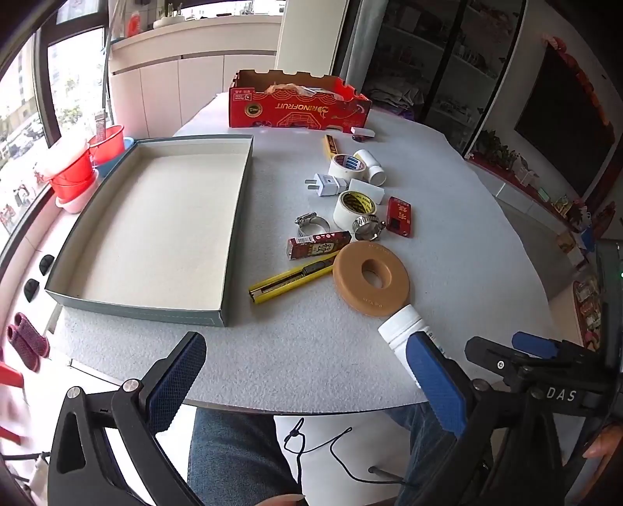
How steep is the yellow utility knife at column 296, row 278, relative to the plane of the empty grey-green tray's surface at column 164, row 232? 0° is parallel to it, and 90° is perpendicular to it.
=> 3 deg
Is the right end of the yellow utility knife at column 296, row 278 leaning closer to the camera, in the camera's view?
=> no
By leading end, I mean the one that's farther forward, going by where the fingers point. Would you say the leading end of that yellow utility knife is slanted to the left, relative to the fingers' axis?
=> no
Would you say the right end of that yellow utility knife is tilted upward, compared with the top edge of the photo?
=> yes
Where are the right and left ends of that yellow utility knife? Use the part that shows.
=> column 342, row 258 and column 250, row 297
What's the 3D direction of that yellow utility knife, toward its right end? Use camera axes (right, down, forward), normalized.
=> [0.85, -0.33, 0.41]
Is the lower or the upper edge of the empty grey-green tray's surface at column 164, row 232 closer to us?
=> lower
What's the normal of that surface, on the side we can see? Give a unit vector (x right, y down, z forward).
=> [0.21, -0.59, -0.78]
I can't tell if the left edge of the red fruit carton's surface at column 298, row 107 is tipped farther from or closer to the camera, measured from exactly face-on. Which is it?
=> closer
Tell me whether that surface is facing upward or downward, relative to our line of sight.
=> down
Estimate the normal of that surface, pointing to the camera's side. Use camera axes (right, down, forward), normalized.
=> [0.18, 0.81, -0.56]
